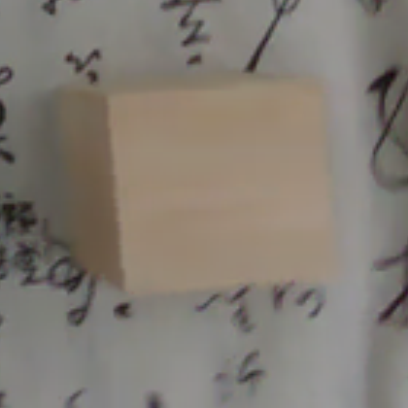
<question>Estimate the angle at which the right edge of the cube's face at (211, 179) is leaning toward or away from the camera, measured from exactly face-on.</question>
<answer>away by 20 deg</answer>
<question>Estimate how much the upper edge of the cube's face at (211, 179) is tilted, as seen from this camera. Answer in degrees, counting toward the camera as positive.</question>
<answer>5</answer>
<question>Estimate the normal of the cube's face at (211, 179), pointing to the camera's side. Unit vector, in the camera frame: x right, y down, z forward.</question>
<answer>x=0.34, y=0.10, z=-0.93</answer>
